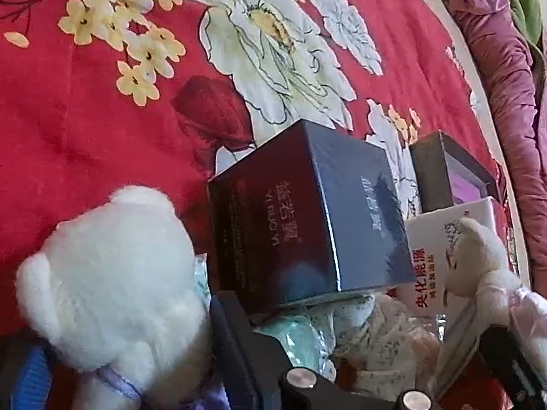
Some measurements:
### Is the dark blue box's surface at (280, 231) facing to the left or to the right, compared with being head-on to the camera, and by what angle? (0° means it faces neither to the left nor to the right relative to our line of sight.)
42 degrees left

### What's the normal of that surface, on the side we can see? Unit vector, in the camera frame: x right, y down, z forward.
[-0.68, -0.10, -0.73]

